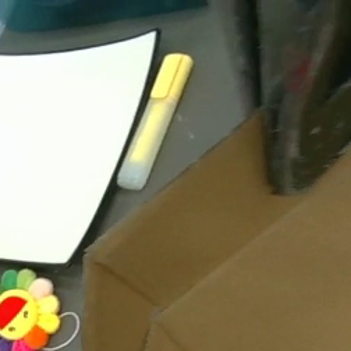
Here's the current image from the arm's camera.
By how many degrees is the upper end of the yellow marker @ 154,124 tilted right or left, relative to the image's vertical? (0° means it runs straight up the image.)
Right by 22 deg
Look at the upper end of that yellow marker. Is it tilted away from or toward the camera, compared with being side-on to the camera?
Away from the camera
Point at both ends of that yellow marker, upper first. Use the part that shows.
183,53 and 127,190
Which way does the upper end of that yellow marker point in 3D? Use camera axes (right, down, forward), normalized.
[0.33, -0.85, 0.40]
